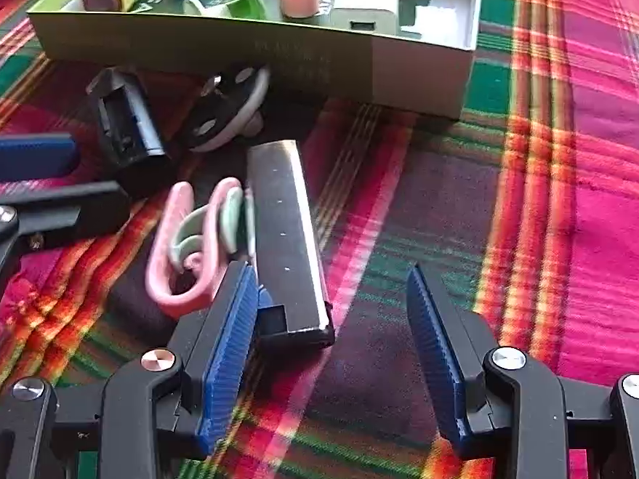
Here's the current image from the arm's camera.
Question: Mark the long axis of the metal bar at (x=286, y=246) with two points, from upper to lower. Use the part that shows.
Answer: (x=271, y=141) and (x=302, y=349)

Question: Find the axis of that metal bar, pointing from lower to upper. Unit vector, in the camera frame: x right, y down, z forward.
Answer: [-0.17, -0.79, 0.59]

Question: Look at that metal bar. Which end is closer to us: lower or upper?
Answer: Lower.

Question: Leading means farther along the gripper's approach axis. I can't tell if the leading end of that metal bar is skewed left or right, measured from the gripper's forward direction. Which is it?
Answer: Left.

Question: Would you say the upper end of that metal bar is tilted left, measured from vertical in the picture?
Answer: Yes.

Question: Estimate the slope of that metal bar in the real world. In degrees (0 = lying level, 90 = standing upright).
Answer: 5°.

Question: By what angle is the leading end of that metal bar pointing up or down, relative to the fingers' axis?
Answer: Up by 29°.

